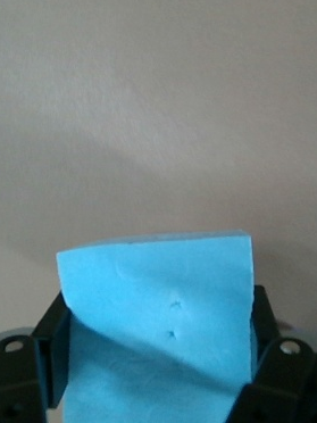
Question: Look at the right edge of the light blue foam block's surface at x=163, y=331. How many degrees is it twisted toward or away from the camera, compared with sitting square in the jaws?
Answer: 1 deg toward the camera

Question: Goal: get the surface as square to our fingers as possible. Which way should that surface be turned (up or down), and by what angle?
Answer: Turn it 7 deg down

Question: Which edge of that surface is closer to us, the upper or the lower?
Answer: The upper edge

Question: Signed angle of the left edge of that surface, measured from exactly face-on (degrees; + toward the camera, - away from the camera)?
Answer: -5

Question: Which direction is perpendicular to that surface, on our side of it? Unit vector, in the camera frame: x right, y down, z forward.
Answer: (-0.10, 0.10, -0.99)

